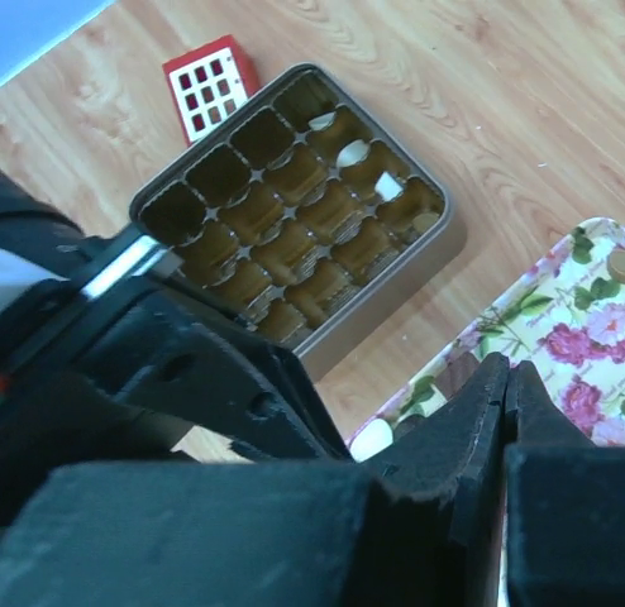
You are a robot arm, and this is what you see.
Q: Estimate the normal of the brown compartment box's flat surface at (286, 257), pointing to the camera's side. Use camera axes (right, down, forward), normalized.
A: (-0.39, -0.22, -0.89)
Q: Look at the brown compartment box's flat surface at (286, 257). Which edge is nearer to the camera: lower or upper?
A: lower
